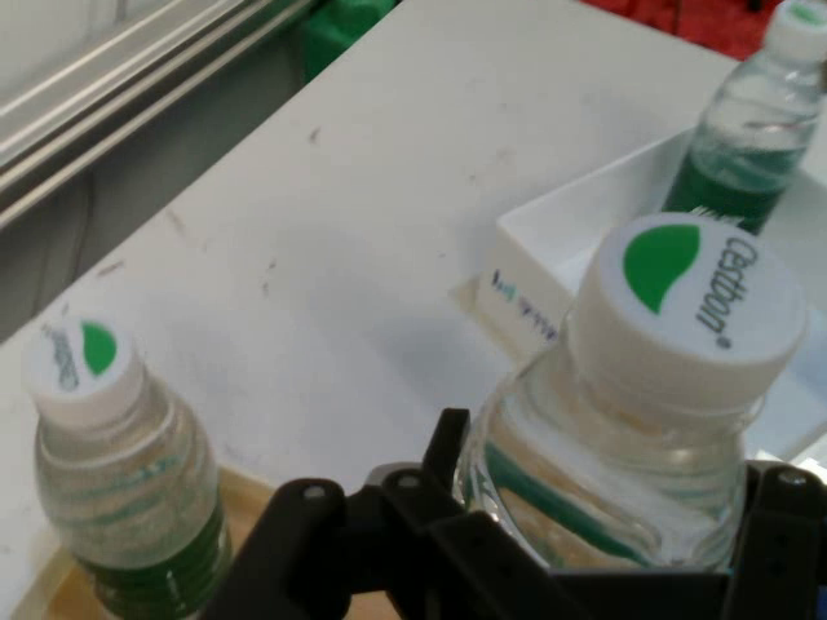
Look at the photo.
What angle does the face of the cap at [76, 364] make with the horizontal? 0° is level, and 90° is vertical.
1 deg
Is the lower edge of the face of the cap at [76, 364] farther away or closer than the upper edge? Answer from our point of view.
closer
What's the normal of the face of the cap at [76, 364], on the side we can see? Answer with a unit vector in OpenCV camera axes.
[0.04, -0.63, -0.78]
